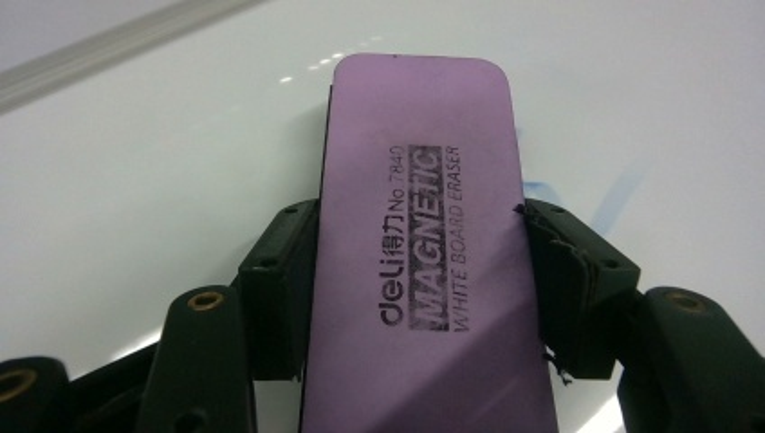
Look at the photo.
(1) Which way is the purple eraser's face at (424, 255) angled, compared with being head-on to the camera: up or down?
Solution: up
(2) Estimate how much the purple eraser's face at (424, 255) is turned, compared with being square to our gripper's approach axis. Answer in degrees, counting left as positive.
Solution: -3
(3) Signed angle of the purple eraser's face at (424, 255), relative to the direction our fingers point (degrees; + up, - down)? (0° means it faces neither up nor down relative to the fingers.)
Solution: 41
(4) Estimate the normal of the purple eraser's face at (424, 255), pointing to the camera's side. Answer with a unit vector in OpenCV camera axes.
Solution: [0.04, -0.39, -0.92]
